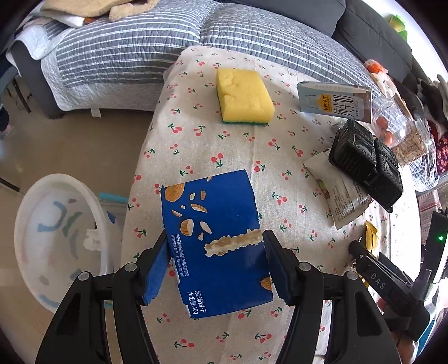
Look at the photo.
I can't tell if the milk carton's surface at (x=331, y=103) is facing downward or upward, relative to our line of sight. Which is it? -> down
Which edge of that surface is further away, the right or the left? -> left
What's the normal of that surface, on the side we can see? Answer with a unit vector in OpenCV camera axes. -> x=-0.66, y=0.62, z=-0.41
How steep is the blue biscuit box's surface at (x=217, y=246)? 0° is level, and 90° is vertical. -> 9°
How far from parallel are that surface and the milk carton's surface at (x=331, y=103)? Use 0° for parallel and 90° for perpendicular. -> 81°
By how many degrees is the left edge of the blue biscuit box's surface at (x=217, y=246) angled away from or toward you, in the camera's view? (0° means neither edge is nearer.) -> toward by 1°
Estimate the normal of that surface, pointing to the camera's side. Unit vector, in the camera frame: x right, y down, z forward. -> x=0.05, y=-0.32, z=-0.95
